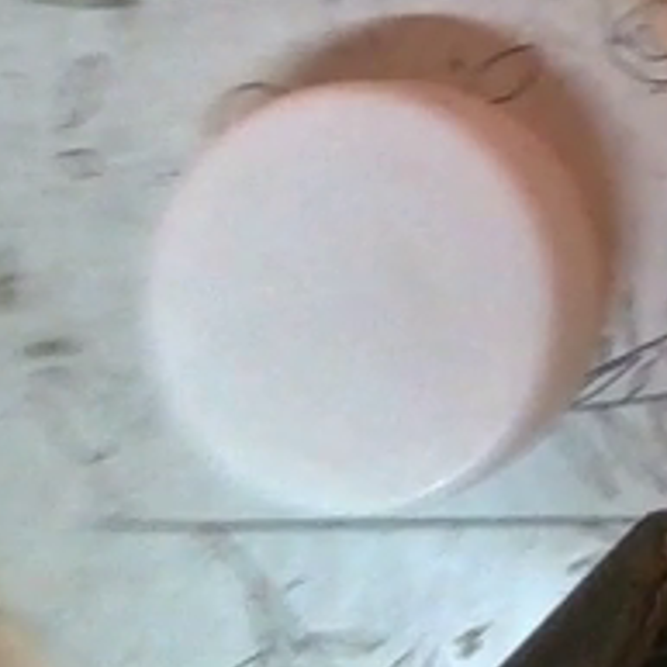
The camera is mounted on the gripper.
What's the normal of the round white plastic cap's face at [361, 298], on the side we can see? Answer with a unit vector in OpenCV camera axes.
(-0.45, 0.12, -0.88)
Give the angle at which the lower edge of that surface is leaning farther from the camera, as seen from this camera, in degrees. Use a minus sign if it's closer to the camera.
6
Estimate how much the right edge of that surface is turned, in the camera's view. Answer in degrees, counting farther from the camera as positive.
-26
